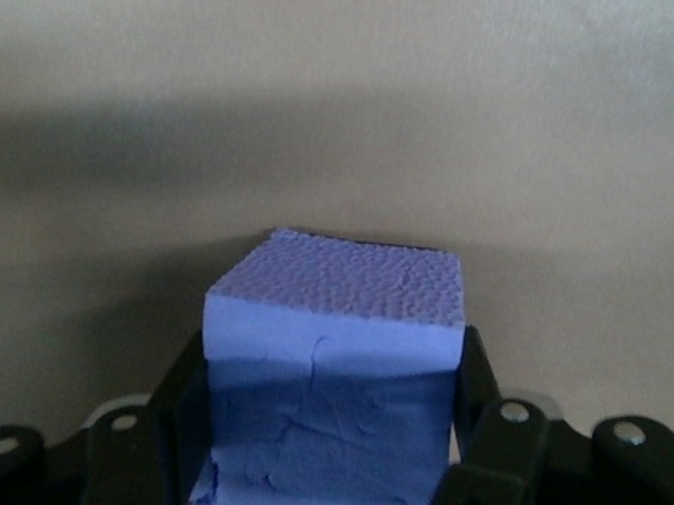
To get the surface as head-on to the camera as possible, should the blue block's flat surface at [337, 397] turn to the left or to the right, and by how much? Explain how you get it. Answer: Normal (right, down, forward): x=-0.15, y=0.32, z=-0.94
Result: Turn it right by 10 degrees
